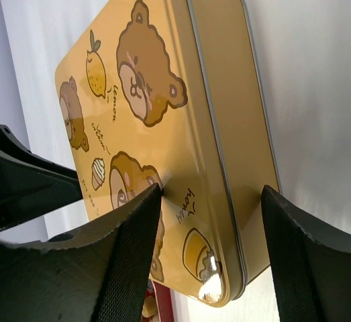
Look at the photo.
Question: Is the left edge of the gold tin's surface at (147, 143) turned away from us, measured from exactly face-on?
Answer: yep

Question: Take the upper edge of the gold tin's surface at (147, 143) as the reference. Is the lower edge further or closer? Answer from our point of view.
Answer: further

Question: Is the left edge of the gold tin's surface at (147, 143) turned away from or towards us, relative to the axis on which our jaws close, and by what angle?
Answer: away by 43 degrees

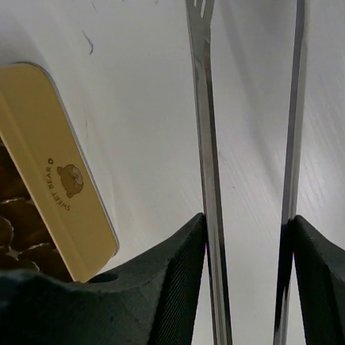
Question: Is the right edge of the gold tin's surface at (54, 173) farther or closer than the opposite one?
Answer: farther

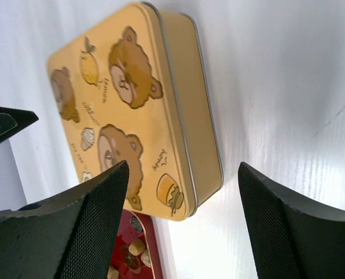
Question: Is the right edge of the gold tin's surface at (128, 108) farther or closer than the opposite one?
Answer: closer

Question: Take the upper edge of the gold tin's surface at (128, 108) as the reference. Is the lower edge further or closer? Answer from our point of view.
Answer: further

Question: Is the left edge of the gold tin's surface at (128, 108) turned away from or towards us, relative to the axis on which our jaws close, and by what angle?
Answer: away by 36 degrees

